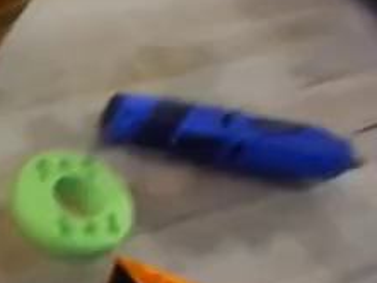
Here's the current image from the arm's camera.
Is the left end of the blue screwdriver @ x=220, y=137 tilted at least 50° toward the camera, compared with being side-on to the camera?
no
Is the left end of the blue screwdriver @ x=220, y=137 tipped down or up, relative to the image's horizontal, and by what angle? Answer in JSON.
{"direction": "up", "degrees": 12}
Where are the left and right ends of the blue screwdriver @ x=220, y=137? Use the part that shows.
x=103, y=112 and x=359, y=165
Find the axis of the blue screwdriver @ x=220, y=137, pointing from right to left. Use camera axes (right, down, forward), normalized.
x=-0.84, y=-0.23, z=-0.50
